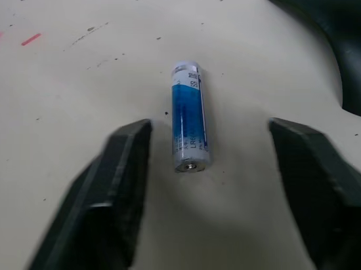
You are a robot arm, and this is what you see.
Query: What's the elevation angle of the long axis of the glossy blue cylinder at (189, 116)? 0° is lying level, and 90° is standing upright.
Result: 2°.
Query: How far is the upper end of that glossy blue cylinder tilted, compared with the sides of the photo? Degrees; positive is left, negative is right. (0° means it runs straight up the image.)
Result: 4
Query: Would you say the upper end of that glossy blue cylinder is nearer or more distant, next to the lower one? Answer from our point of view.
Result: More distant.
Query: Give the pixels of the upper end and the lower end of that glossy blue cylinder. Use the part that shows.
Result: (185, 61) and (192, 172)
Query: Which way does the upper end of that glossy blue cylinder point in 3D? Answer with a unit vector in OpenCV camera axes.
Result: (-0.03, -0.85, 0.52)
